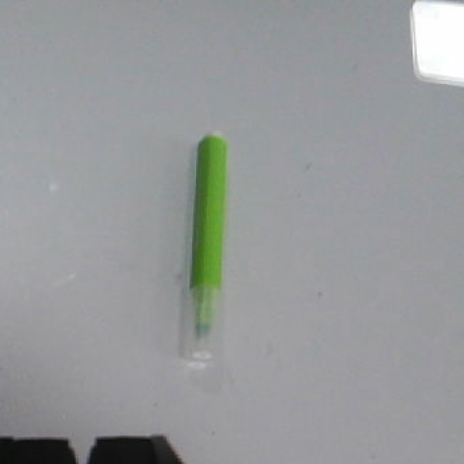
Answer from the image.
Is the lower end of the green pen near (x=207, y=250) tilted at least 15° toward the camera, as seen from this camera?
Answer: yes
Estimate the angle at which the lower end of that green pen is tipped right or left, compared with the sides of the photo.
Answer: left by 3°
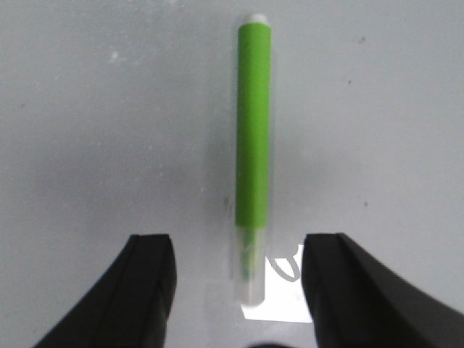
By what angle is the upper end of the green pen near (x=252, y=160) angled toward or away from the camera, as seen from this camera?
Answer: toward the camera by 3°
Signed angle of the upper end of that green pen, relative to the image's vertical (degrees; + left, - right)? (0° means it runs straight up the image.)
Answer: -1
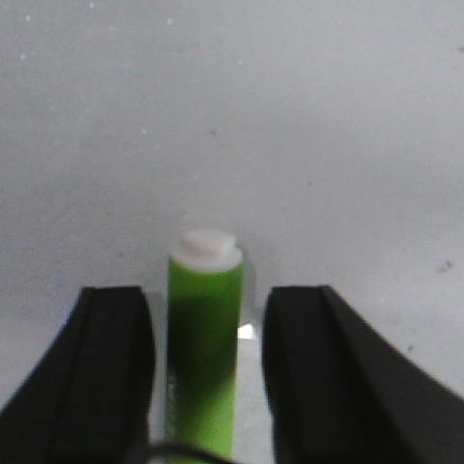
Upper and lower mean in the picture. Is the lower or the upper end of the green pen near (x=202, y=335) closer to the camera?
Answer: the upper end
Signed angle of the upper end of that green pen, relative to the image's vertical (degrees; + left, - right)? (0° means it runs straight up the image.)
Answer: -1
